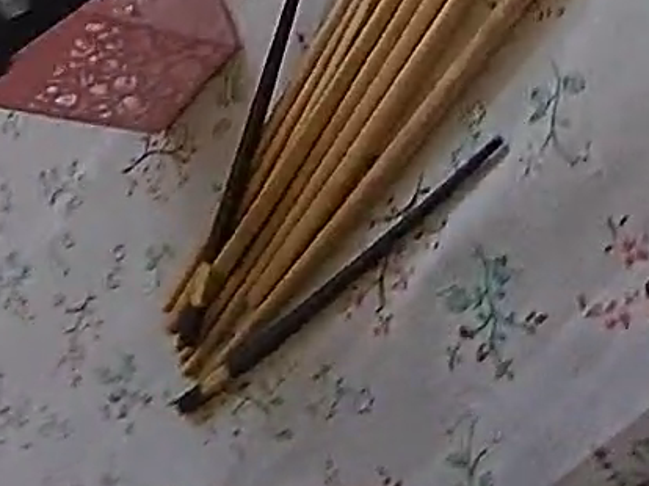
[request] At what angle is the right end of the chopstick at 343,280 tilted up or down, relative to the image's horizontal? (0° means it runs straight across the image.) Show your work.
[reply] Ends: right 503,139; left 176,411
Result: 40 degrees up
